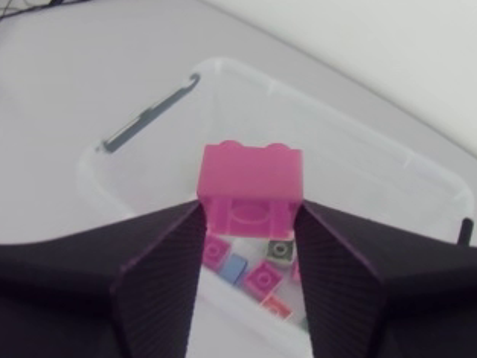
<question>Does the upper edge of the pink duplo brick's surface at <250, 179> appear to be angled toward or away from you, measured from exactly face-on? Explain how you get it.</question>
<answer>Normal (right, down, forward): (-0.01, -0.42, -0.91)
Result: away from me</answer>
